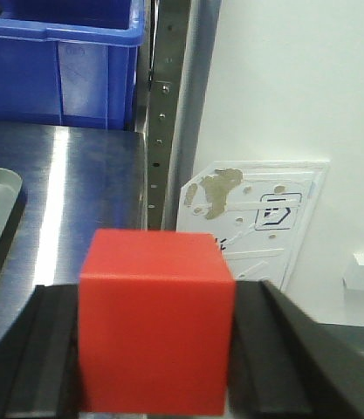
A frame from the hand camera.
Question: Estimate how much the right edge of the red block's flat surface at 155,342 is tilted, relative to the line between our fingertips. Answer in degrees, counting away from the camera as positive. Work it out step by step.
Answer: Normal (right, down, forward): (0.12, 0.26, -0.96)
Line between the fingertips: (1.00, 0.02, 0.09)
Result: 2

